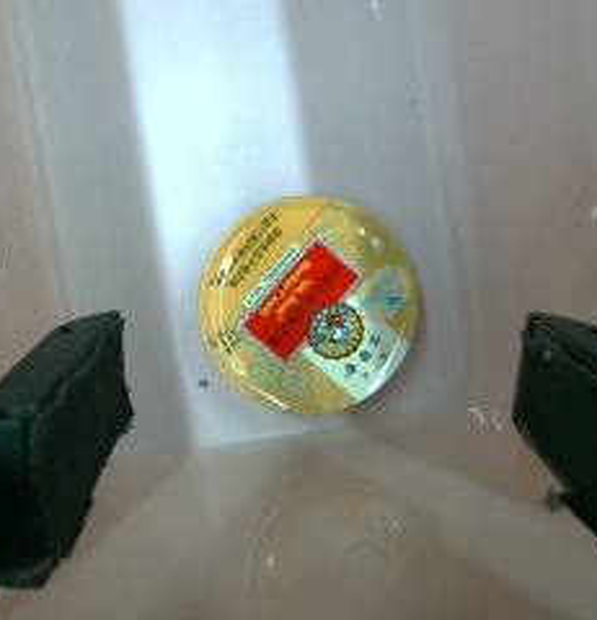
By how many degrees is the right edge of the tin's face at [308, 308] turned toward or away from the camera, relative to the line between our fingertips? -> 1° away from the camera
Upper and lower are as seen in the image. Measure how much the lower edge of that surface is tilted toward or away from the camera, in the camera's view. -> 3° away from the camera
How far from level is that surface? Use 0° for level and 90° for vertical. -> 2°
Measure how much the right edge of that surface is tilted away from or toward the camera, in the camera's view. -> 5° away from the camera
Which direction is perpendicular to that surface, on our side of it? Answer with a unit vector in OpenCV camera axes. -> [0.07, 0.06, -1.00]
